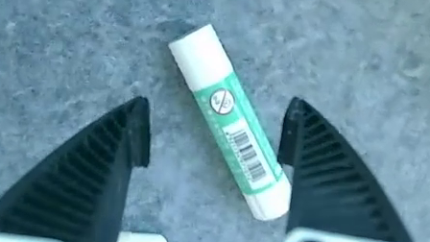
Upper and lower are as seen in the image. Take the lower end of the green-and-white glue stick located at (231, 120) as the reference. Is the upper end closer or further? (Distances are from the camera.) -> closer
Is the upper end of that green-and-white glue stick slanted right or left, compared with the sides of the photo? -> left
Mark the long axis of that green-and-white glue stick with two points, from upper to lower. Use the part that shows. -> (190, 33) and (277, 218)
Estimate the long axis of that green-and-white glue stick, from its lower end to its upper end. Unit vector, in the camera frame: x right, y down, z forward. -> x=-0.41, y=-0.88, z=-0.23
